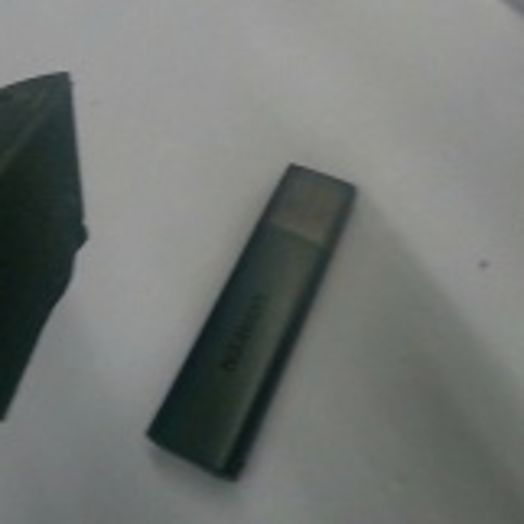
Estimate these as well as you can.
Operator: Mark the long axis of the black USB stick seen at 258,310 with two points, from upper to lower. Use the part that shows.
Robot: 322,172 and 188,461
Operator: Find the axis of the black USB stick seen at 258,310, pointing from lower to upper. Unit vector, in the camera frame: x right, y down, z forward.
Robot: [0.41, -0.85, 0.34]
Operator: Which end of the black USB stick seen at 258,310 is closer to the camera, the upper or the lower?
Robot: Lower.
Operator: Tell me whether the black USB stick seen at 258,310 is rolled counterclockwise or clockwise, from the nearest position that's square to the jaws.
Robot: CW.
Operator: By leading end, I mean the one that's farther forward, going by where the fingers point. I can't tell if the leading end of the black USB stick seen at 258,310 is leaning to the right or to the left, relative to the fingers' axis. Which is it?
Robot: Right.
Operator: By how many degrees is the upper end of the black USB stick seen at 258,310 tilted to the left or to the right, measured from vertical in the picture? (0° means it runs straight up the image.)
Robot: 25° right.
